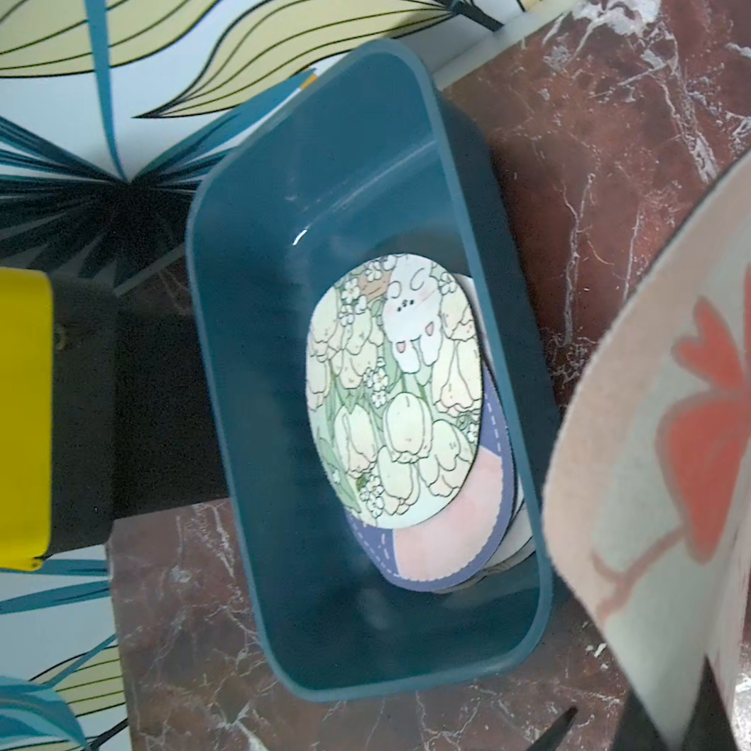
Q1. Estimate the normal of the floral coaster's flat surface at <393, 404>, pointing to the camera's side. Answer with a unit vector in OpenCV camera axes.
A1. (-0.81, -0.01, -0.59)

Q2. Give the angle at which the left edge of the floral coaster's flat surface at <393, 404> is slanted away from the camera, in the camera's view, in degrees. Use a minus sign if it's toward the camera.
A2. 52

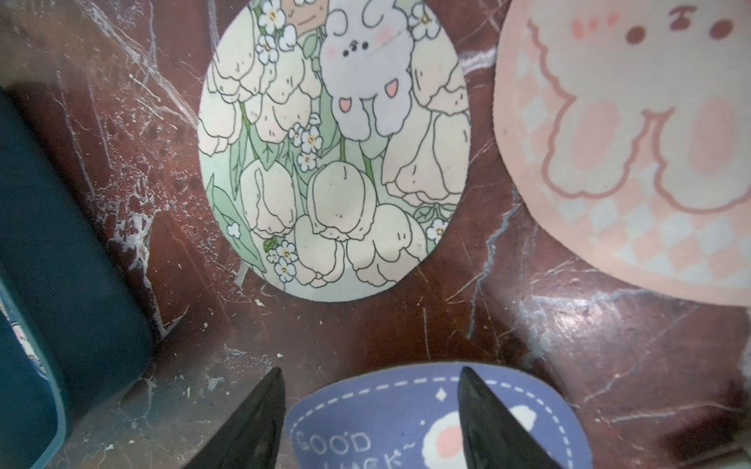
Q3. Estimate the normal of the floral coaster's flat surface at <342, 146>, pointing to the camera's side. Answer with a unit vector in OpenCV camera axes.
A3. (-0.31, 0.19, -0.93)

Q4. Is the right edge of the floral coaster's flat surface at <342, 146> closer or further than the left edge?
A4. Closer

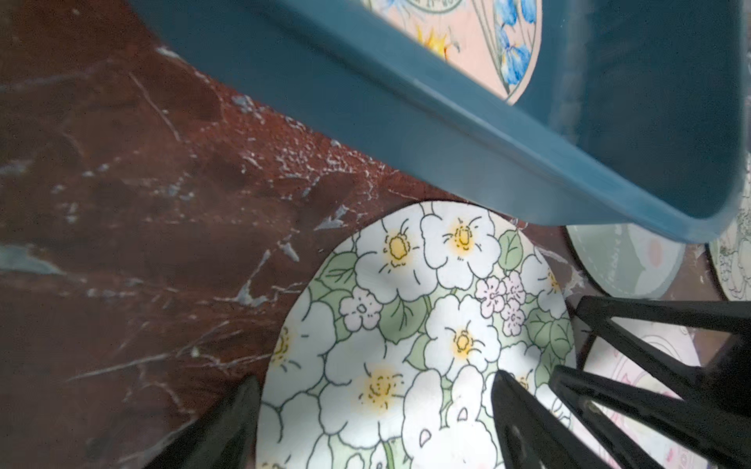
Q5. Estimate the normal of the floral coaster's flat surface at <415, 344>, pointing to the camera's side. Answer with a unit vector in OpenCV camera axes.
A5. (0.38, -0.06, -0.92)

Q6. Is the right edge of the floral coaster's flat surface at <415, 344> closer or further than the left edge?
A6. Further

